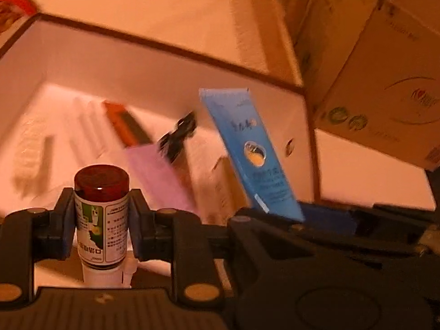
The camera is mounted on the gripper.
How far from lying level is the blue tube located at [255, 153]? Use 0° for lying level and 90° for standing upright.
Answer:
7 degrees
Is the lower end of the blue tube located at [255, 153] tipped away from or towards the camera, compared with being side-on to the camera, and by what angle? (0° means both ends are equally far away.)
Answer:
towards by 15 degrees
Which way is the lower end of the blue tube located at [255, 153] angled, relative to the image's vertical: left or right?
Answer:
right
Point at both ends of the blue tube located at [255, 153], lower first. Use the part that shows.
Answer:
[289, 229] and [215, 79]
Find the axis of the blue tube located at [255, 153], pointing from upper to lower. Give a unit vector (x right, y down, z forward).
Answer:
(0.41, 0.87, -0.26)
